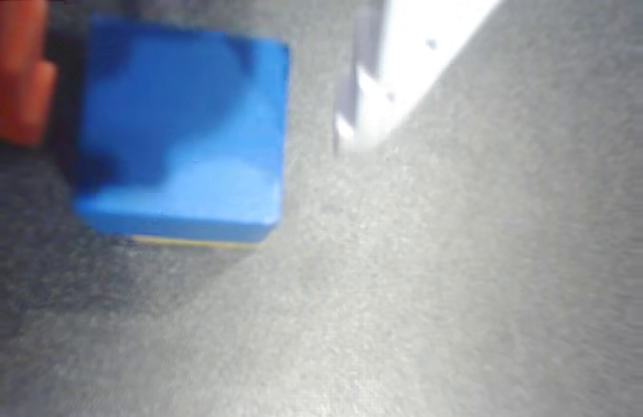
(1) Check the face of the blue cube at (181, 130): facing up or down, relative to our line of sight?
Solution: up
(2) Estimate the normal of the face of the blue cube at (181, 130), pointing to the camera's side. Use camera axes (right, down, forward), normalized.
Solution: [0.17, -0.10, -0.98]
